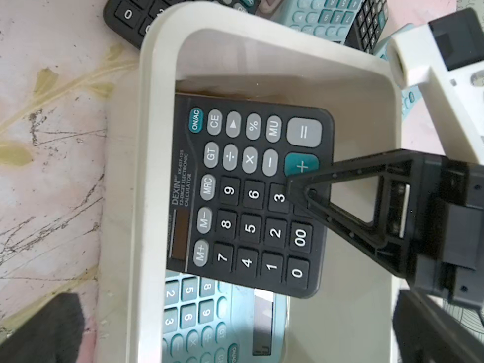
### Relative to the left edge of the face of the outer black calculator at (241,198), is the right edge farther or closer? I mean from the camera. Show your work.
Normal (right, down, forward): (-0.17, 0.11, -0.98)
Result: closer

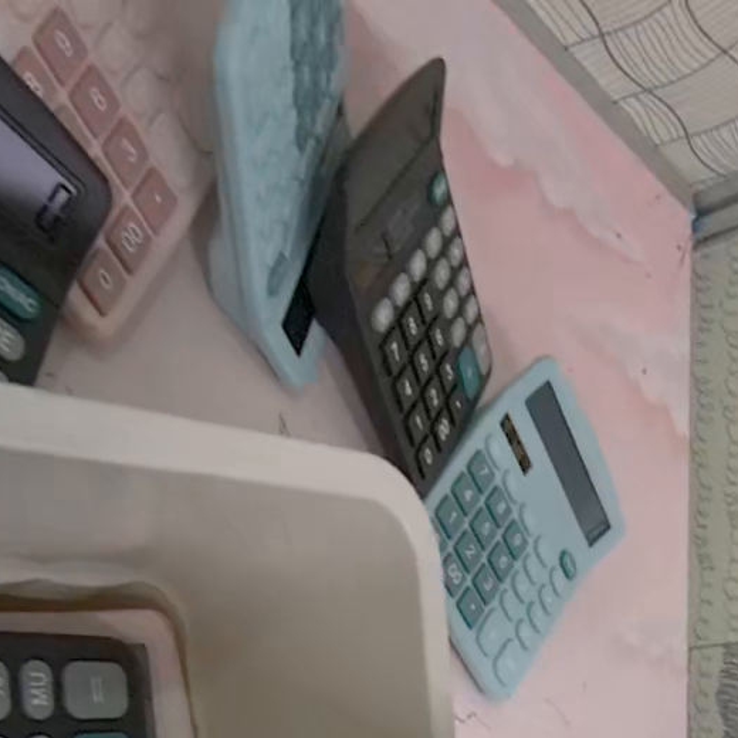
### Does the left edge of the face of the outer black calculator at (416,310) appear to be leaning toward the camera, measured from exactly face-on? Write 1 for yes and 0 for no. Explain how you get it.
Normal (right, down, forward): (0.85, -0.12, -0.51)
Result: 1

